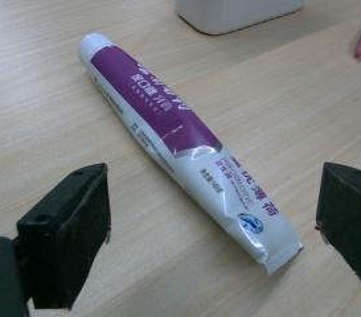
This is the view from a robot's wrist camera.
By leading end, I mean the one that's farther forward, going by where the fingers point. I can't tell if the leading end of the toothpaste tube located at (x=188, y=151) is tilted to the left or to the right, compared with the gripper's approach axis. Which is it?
Left
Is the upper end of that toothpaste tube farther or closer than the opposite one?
Farther
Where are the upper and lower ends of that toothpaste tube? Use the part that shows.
(x=84, y=38) and (x=289, y=260)
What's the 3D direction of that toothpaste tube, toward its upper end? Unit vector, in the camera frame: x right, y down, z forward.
x=-0.59, y=-0.66, z=0.46
